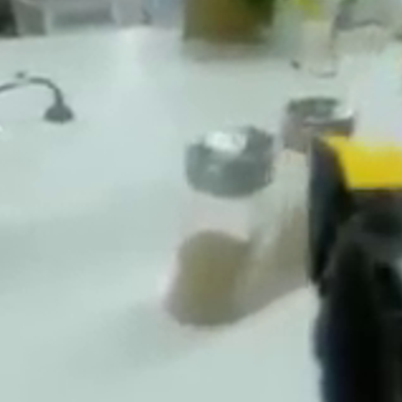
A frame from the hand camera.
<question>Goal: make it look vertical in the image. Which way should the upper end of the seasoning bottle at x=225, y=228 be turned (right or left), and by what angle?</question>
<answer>Turn it 9 degrees left</answer>
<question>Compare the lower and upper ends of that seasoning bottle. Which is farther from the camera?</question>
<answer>The lower end</answer>
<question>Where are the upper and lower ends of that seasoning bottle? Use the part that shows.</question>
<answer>x=237, y=128 and x=206, y=325</answer>
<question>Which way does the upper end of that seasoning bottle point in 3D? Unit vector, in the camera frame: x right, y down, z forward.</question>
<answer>x=0.07, y=-0.87, z=-0.48</answer>
